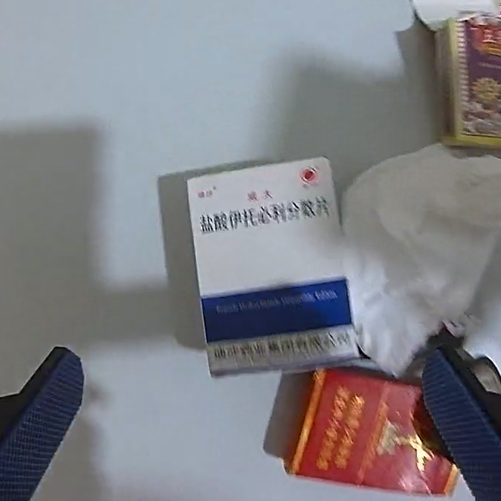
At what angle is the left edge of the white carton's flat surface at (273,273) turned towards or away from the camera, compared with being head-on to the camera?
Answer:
Away by 6 deg.
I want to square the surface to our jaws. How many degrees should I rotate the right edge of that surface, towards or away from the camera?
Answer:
Turn it away from the camera by 10 deg.
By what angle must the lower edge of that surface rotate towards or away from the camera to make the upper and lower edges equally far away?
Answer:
Turn it away from the camera by 3 deg.
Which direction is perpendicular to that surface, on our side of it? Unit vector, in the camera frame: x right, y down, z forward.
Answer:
x=-0.16, y=-0.10, z=-0.98
